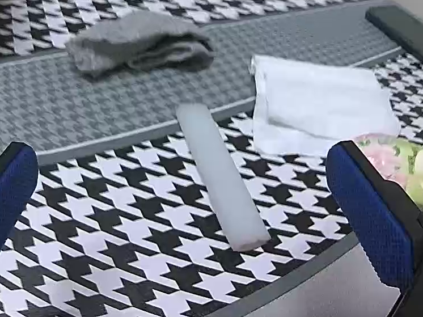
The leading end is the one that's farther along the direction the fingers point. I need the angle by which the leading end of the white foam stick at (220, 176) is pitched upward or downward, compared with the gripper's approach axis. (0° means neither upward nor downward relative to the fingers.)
18° upward.
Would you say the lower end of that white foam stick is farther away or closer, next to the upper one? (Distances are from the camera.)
Closer.
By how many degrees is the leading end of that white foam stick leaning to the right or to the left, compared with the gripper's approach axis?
16° to the left.
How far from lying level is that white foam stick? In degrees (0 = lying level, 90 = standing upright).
0°.
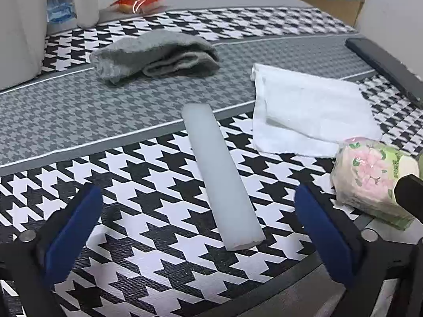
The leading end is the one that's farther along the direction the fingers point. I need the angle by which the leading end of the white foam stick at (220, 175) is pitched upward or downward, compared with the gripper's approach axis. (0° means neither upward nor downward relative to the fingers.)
27° upward.
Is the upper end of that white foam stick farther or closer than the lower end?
Farther.
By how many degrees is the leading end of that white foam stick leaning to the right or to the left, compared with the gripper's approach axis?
16° to the left.
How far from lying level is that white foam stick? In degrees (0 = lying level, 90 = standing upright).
1°.
